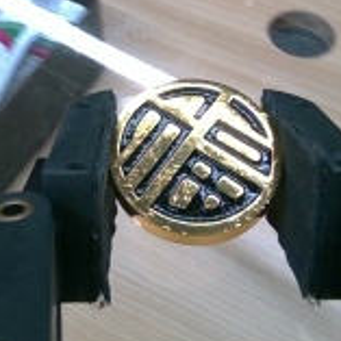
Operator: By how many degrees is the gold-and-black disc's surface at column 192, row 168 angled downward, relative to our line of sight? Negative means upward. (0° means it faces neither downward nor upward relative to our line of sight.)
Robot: -22
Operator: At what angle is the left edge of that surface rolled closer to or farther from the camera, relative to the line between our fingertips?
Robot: 4° farther from the camera.
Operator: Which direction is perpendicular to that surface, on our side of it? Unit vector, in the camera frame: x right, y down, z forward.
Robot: [-0.01, -0.36, -0.93]
